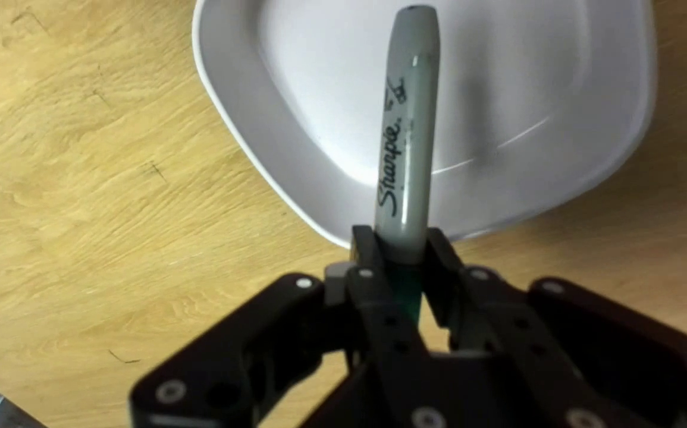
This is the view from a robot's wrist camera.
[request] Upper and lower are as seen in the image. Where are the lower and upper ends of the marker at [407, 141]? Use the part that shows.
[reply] [397, 264] and [417, 5]
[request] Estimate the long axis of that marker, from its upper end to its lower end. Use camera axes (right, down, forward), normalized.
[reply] x=-0.06, y=0.99, z=0.11
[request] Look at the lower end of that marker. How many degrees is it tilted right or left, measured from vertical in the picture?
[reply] Left by 4 deg
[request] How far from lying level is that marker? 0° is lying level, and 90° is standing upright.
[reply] 30 deg
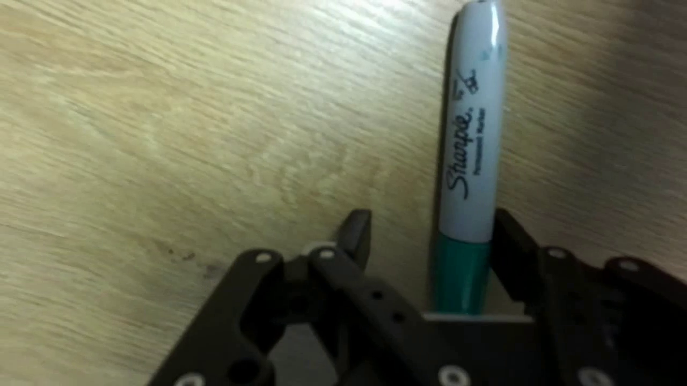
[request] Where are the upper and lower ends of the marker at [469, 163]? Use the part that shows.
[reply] [481, 0] and [458, 314]
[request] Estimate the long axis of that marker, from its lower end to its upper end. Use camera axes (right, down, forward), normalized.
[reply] x=-0.01, y=-0.96, z=-0.27
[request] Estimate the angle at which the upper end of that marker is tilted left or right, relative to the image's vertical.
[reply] Right by 4 deg
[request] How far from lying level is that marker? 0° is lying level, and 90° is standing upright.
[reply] 1 deg
